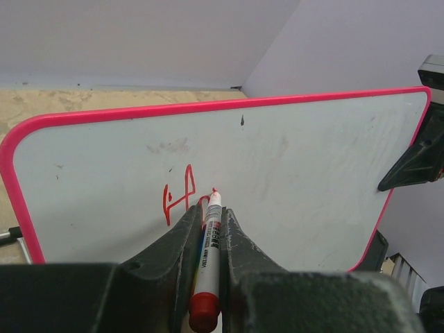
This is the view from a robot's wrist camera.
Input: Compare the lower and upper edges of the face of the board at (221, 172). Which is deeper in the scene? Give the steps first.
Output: Normal (right, down, forward): x=0.49, y=0.41, z=-0.77
Result: lower
